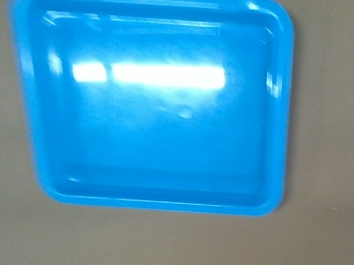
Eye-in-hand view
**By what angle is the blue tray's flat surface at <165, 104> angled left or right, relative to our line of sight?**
Left by 18 degrees

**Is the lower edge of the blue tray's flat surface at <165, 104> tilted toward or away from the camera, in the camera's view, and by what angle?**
Away from the camera by 1 degree

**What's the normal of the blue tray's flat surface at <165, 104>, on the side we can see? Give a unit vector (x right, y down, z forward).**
[-0.28, 0.09, -0.95]

